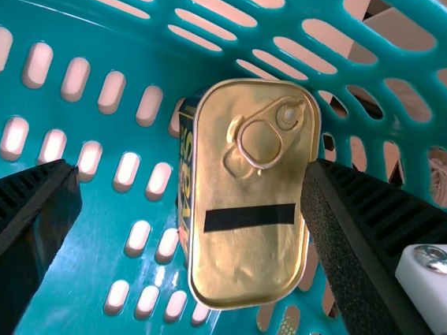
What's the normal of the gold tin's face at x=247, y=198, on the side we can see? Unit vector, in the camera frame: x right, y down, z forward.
[0.27, 0.23, -0.93]
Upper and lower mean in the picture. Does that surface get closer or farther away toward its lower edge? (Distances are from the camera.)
Farther away
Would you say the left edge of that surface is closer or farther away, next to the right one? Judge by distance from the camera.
Closer
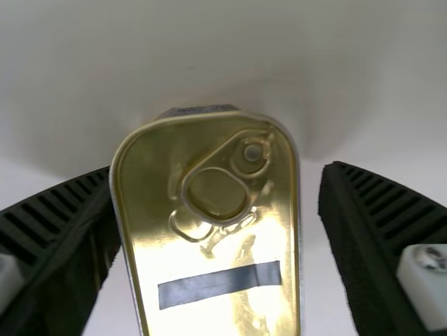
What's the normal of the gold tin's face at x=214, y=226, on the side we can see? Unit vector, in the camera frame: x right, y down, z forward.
[0.05, 0.18, -0.98]
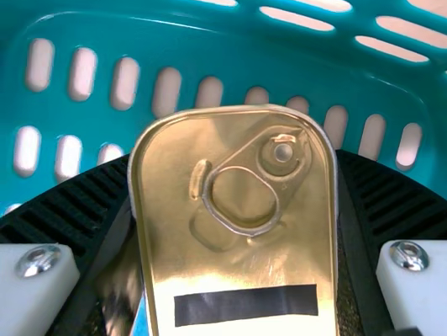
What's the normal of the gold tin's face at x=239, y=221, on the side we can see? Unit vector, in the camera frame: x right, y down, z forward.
[-0.12, 0.16, -0.98]
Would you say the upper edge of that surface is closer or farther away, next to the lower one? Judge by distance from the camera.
Closer
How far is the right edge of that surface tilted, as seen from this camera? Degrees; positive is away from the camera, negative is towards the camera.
-4
